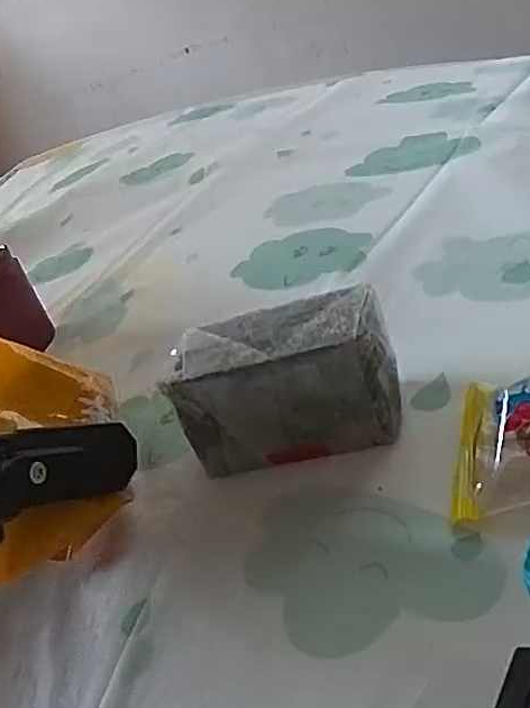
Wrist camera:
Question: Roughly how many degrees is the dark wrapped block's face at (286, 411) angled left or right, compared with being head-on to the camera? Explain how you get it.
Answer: Normal (right, down, forward): (-0.20, 0.58, -0.79)
Result: Left by 12 deg

